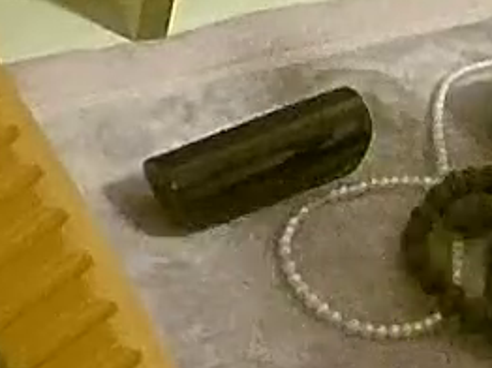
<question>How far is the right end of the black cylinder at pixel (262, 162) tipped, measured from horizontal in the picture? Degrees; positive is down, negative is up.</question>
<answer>-21</answer>
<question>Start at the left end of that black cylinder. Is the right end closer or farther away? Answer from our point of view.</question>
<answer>farther away</answer>
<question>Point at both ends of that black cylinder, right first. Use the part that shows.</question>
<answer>(374, 118) and (150, 204)</answer>
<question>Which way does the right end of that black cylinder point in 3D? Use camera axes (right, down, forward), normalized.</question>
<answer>x=0.79, y=-0.27, z=0.55</answer>
